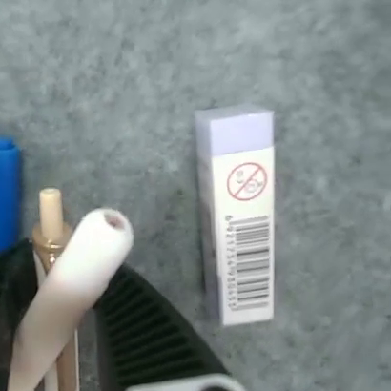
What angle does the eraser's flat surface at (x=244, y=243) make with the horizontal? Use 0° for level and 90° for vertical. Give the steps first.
Normal (right, down, forward): x=0.26, y=0.38, z=-0.89
Up: x=0.21, y=0.35, z=-0.91
Result: 4 deg

